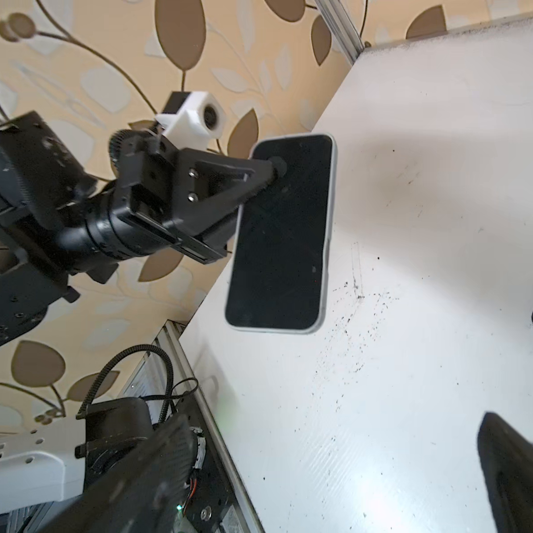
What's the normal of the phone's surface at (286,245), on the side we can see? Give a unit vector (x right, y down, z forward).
[-0.43, -0.30, -0.85]
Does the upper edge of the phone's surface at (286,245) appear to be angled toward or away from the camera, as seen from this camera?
away from the camera
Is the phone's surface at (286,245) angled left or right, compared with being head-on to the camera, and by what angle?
left by 24 degrees
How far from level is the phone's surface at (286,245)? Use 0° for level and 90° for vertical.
24 degrees
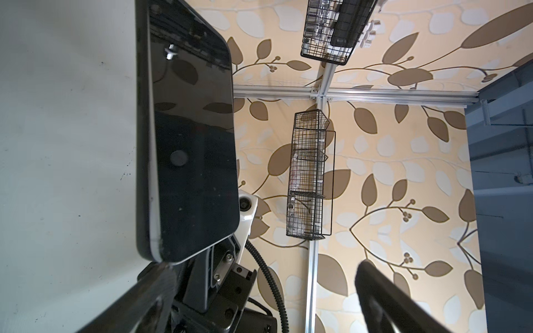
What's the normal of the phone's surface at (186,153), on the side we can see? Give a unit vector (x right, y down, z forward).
[0.84, -0.09, -0.53]
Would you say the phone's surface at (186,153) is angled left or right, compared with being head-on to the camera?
right
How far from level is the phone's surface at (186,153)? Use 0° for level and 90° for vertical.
27 degrees
